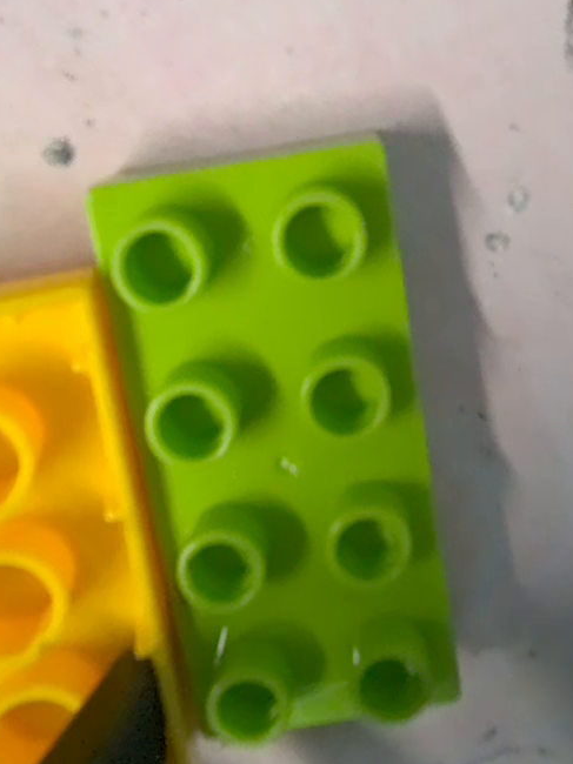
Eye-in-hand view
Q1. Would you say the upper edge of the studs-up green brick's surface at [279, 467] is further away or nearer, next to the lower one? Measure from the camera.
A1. Nearer.

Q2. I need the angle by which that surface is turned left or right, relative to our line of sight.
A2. 2° left.

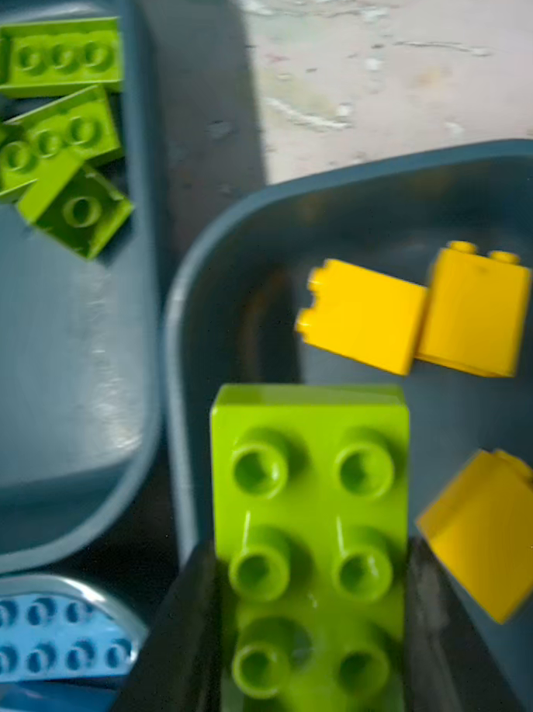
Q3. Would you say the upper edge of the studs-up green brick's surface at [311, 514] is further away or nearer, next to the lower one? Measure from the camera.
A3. Nearer.

